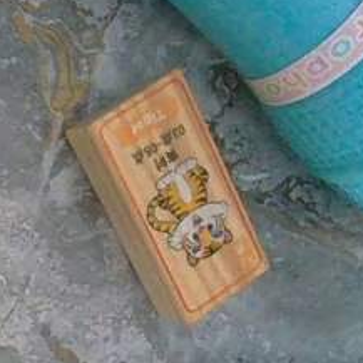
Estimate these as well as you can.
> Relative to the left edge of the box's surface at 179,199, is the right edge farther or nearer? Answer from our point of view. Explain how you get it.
Normal (right, down, forward): [0.57, -0.02, -0.82]
Result: farther
